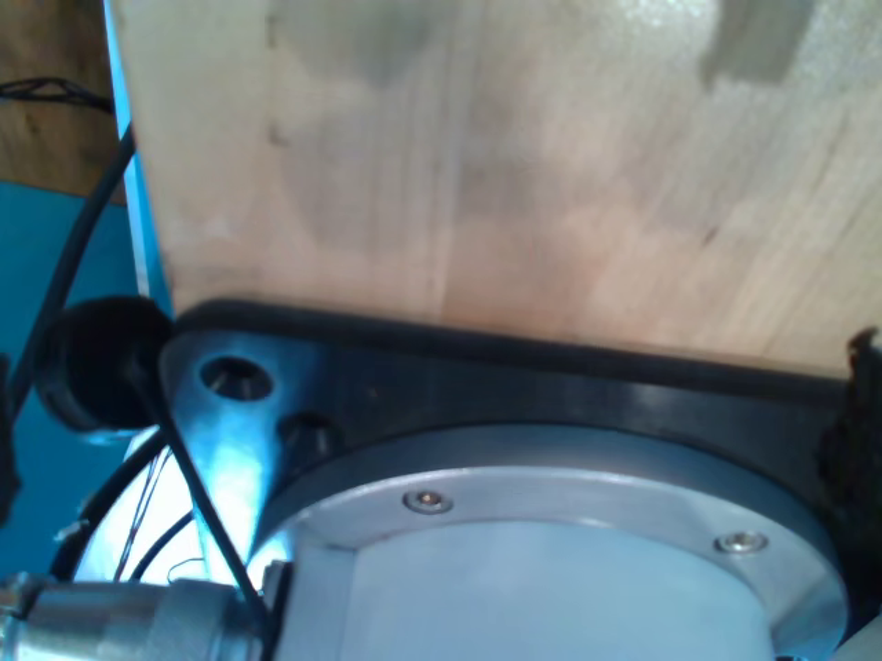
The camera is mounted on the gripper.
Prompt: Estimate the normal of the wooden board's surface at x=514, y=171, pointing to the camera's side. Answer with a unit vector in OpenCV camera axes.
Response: [-0.08, 0.73, -0.68]

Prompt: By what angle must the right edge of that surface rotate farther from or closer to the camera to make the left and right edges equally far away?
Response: turn it farther from the camera by 1°

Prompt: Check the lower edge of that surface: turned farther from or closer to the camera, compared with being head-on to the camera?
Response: farther

